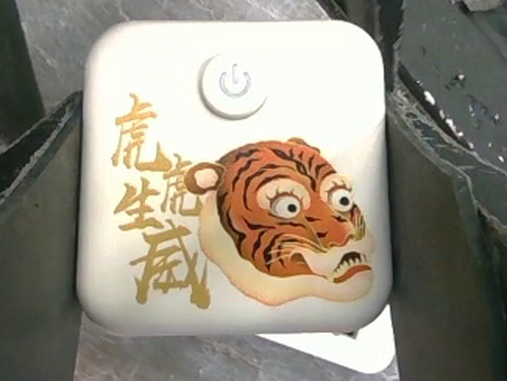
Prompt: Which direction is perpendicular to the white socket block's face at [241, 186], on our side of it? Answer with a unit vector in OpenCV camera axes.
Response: x=0.04, y=0.01, z=-1.00

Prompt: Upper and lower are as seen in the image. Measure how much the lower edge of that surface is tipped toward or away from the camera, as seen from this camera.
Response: 0°.

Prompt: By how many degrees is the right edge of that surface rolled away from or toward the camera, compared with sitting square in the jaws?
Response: 2° away from the camera.

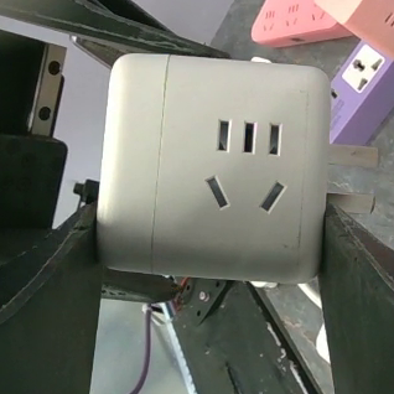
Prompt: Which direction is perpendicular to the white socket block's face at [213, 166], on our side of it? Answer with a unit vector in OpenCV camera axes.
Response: x=-0.04, y=-0.03, z=-1.00

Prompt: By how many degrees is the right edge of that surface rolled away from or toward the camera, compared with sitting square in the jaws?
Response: 0°.

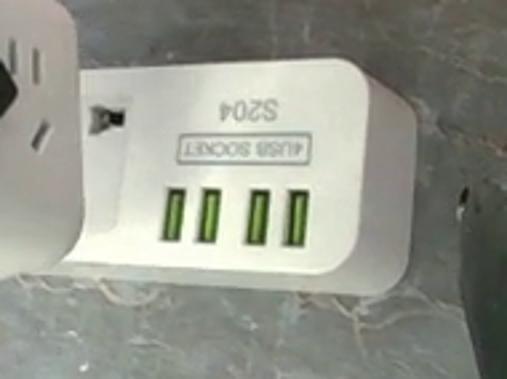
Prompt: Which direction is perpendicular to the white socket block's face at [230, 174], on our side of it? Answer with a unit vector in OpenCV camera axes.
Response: x=-0.45, y=-0.18, z=-0.87

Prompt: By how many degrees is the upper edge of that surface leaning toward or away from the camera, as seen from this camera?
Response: 13° away from the camera.

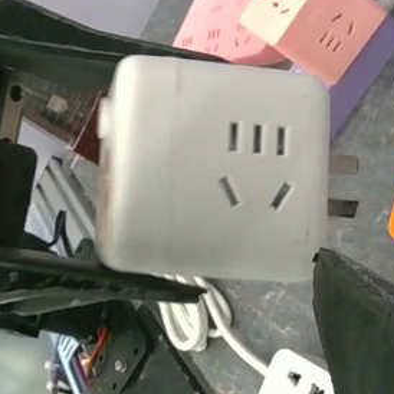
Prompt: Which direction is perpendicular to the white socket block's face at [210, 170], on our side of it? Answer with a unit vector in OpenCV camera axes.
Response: x=0.23, y=-0.10, z=-0.97

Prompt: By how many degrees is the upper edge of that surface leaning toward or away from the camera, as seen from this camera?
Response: 9° away from the camera.

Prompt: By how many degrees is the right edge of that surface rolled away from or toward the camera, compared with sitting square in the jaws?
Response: 9° away from the camera.

